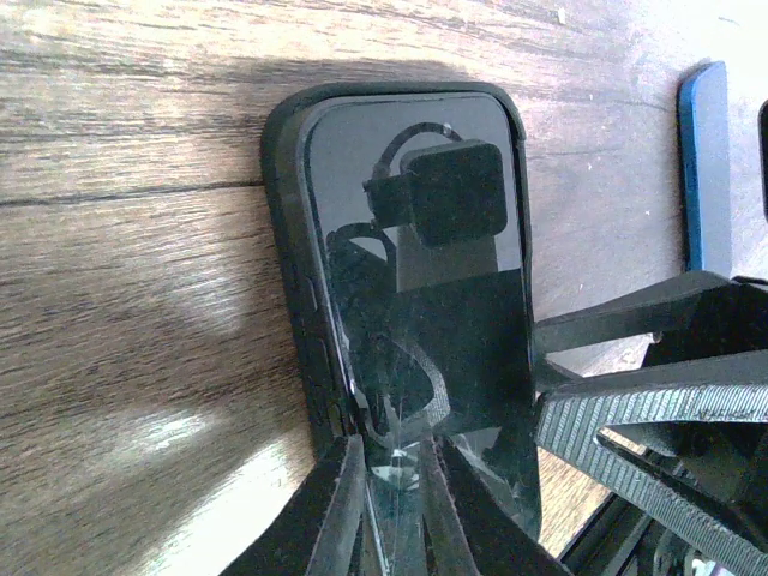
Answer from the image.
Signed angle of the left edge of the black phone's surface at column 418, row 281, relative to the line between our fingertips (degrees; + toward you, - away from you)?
40
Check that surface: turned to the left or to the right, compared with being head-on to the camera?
Right.
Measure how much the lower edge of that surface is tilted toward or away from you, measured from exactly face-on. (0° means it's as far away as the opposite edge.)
Away by 6 degrees.
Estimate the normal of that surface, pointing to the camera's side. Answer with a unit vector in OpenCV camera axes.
x=0.63, y=0.08, z=-0.77
